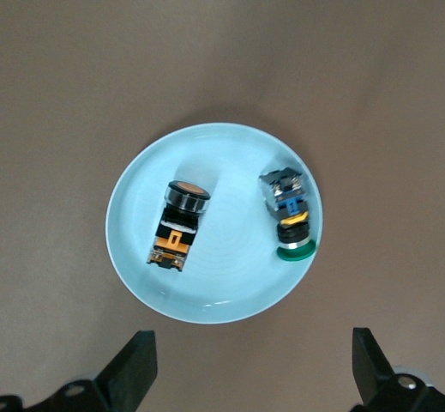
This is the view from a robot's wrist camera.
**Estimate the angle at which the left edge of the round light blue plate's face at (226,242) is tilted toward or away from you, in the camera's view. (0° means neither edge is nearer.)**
8 deg toward

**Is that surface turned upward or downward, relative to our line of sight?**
down

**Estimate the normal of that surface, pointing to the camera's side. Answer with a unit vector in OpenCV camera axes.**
(0.11, 0.30, -0.95)

